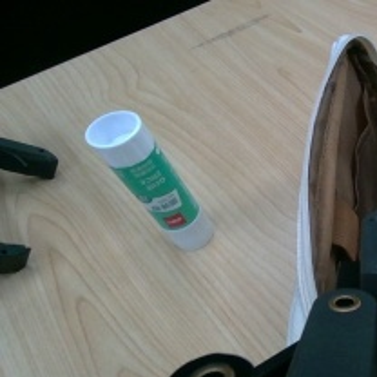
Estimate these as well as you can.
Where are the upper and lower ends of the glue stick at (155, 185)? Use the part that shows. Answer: (105, 114) and (199, 248)
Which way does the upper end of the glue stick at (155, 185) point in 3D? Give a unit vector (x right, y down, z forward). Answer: x=-0.35, y=-0.65, z=-0.67
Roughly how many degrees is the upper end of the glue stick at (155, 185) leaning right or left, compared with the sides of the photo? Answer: left by 35°
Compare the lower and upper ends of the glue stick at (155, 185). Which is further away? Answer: the lower end
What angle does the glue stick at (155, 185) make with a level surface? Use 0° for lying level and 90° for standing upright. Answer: 88°
